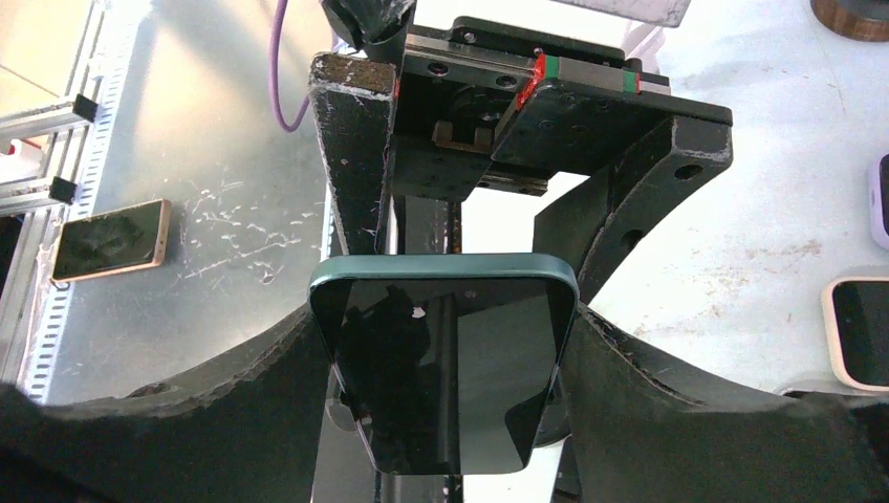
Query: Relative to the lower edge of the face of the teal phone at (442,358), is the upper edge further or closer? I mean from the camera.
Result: closer
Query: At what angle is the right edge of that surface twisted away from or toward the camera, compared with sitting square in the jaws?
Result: 1° away
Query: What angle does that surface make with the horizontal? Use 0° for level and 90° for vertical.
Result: 57°
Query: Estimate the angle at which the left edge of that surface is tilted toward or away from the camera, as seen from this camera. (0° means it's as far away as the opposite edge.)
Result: 0°
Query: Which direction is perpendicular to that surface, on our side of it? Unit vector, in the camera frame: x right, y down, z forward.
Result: [0.00, 0.62, -0.78]
